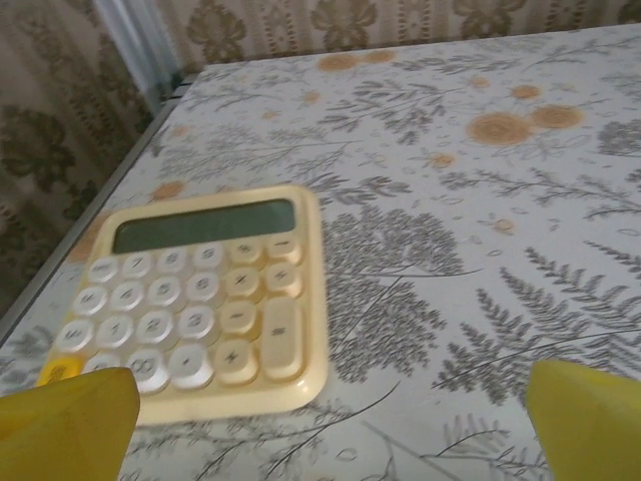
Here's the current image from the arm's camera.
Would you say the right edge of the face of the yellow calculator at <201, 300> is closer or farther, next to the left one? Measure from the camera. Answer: closer
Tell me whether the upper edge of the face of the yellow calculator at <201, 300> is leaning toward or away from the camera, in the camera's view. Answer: away
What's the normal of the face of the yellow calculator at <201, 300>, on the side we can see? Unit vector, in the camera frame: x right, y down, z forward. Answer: x=-0.14, y=-0.69, z=-0.71
